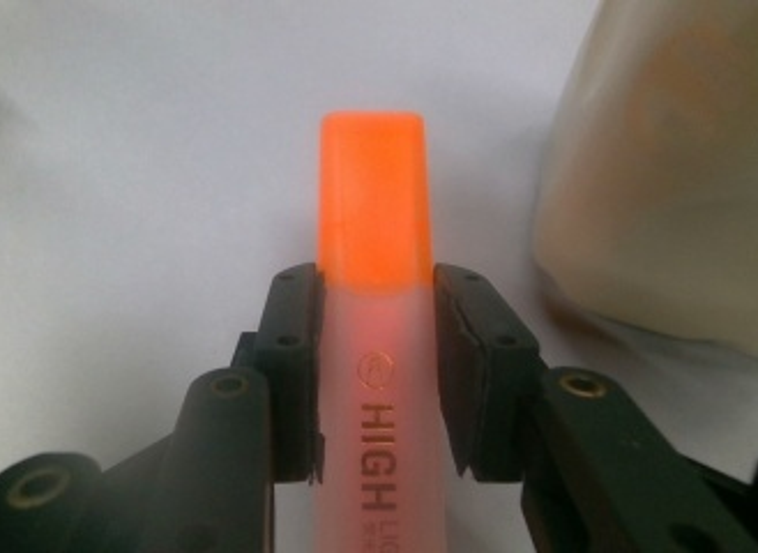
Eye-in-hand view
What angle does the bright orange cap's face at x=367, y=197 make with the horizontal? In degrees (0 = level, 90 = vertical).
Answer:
10°.
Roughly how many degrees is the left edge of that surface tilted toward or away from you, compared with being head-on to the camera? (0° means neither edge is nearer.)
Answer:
Away by 6°.
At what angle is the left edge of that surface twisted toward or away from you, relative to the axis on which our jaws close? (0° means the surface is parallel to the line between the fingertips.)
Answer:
Away by 10°.
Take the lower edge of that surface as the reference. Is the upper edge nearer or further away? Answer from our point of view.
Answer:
Further away.
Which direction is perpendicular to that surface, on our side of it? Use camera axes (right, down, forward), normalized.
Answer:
(-0.07, -0.28, -0.96)
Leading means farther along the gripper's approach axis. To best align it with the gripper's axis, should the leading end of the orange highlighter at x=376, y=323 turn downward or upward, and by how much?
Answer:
Turn it down by 57°.
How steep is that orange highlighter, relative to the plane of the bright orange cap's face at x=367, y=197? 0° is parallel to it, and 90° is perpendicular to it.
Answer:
1°.
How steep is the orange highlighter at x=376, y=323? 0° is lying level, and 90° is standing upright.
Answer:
10°.
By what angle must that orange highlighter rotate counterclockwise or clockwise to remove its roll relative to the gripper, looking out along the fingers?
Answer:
Turn it CW by 2°.
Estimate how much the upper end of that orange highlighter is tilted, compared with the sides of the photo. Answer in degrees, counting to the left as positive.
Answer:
3
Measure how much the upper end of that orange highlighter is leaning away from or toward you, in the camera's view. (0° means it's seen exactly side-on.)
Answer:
Away by 12°.
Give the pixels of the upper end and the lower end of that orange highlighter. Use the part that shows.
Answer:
x=364, y=112 and x=388, y=552
